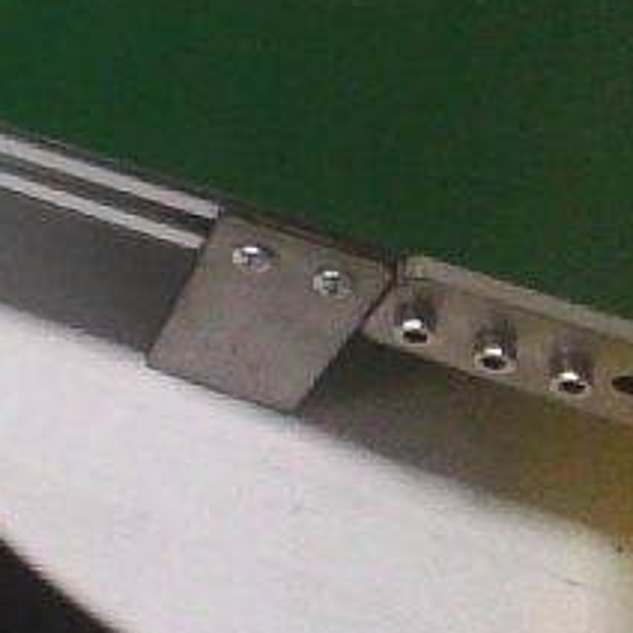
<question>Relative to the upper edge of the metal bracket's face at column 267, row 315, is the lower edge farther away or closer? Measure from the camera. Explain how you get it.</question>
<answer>Normal (right, down, forward): (-0.15, 0.84, -0.53)
Result: farther away</answer>
